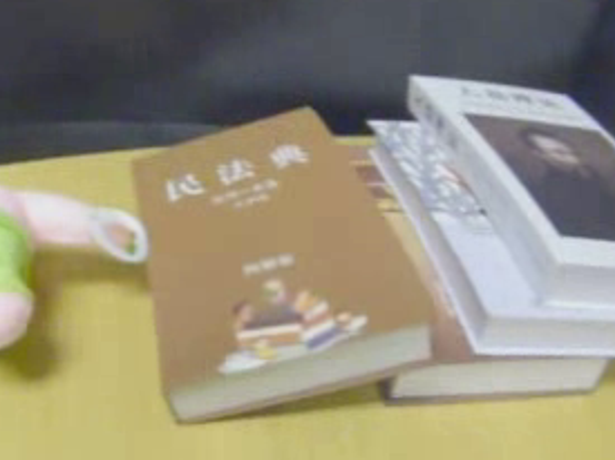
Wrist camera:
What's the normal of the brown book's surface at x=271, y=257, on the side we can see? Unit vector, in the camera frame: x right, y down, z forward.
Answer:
x=-0.18, y=-0.76, z=-0.62
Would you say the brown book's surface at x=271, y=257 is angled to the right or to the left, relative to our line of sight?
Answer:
to the left
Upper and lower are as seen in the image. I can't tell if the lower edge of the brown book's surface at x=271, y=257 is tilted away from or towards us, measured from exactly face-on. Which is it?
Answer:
towards us
